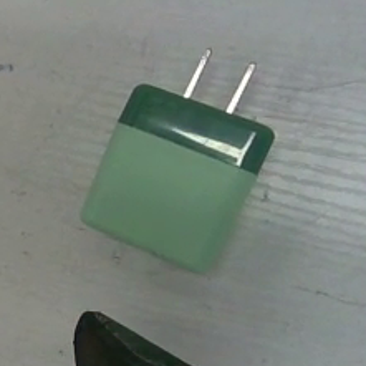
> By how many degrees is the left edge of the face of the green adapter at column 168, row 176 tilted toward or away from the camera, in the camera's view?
7° away from the camera
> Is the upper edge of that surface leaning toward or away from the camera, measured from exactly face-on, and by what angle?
3° away from the camera
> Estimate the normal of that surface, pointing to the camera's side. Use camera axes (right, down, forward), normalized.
x=-0.11, y=-0.04, z=-0.99
